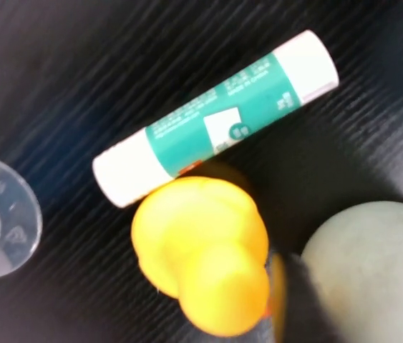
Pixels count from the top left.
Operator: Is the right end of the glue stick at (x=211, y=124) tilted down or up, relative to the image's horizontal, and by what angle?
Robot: Up by 31°.
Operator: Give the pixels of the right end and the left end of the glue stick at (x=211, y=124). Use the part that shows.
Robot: (x=328, y=52) and (x=102, y=190)
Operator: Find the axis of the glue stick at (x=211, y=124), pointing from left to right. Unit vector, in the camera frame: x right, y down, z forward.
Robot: x=0.85, y=-0.51, z=-0.14
